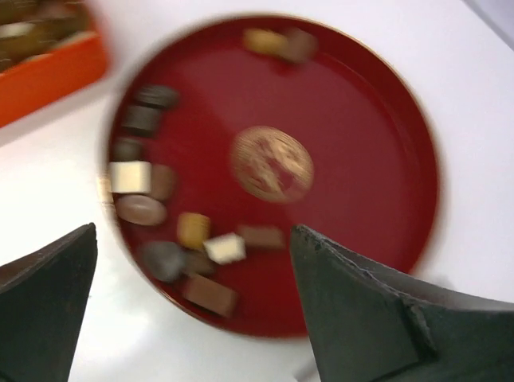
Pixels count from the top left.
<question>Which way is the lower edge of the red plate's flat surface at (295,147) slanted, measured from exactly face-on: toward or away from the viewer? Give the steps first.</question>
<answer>Normal (right, down, forward): x=0.23, y=-0.27, z=-0.93
Result: toward</answer>
